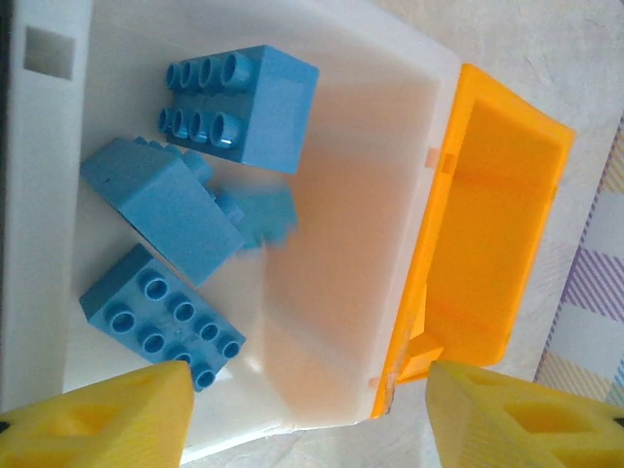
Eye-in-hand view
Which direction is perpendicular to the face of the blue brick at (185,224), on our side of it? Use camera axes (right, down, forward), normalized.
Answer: [0.63, 0.27, -0.73]
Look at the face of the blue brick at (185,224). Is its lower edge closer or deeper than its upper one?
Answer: Deeper
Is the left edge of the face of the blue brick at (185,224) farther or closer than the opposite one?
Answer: Closer
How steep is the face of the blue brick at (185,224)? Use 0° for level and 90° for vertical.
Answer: 1 deg
